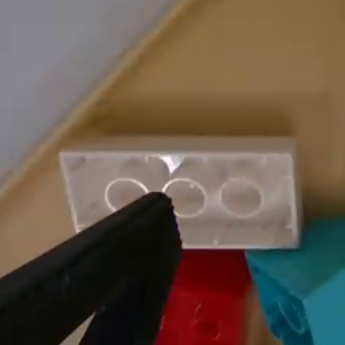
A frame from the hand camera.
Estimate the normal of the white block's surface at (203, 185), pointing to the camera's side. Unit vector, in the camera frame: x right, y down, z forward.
x=-0.36, y=0.47, z=-0.81

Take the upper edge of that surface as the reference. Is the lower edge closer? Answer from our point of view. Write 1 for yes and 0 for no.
0

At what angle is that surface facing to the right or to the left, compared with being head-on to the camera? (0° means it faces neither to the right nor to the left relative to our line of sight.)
To the left by 21°.

